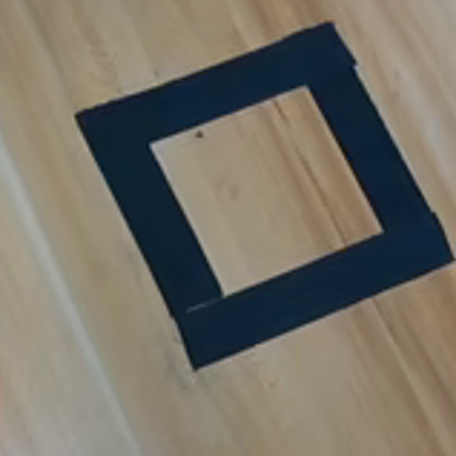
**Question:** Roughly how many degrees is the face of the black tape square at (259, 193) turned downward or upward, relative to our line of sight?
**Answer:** 22° up.

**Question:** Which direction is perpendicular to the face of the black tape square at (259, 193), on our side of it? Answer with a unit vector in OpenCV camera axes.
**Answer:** (0.10, -0.34, -0.93)

